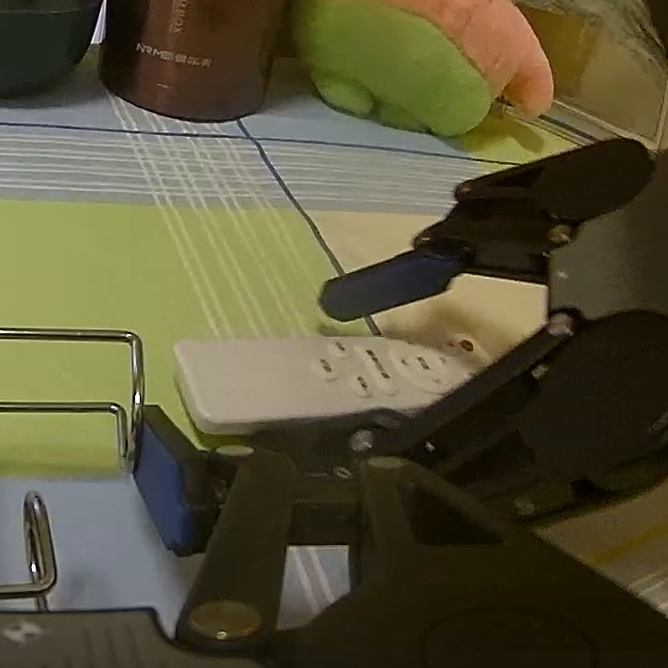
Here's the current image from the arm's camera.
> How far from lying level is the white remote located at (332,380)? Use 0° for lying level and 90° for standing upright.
1°
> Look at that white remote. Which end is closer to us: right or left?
Left
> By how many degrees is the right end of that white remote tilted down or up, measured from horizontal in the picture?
Up by 4°
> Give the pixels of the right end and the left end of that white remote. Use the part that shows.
(487,365) and (175,389)
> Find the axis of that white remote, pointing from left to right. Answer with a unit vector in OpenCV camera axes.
x=0.85, y=-0.03, z=0.52
